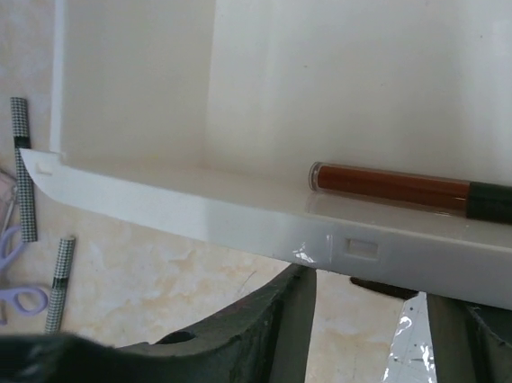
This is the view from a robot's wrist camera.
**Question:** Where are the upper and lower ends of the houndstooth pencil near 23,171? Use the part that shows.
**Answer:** 17,97 and 29,242

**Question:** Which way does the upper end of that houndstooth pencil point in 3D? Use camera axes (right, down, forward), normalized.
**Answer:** x=-0.06, y=-1.00, z=0.05

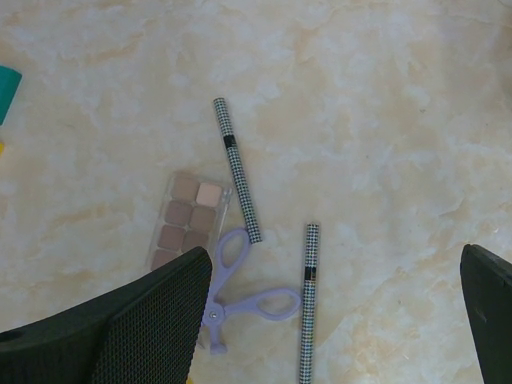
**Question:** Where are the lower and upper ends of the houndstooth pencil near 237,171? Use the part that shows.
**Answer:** 257,242 and 218,98

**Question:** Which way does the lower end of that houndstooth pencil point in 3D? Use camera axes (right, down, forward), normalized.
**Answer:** x=0.25, y=0.94, z=-0.21

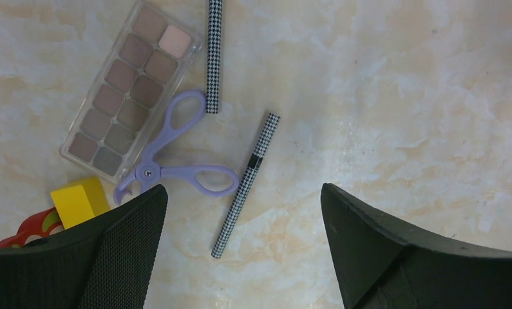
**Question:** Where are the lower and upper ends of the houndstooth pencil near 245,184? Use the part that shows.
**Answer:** 215,257 and 275,114

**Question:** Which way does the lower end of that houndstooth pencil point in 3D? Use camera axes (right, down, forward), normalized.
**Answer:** x=-0.38, y=0.91, z=0.15

